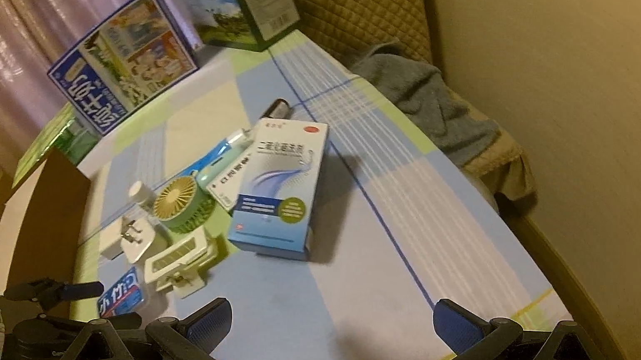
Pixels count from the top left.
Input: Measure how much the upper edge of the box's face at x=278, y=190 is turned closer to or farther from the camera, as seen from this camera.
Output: 23° farther from the camera
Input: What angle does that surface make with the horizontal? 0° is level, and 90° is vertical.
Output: 19°
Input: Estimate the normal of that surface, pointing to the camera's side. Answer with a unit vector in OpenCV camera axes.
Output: x=-0.06, y=-0.42, z=-0.91
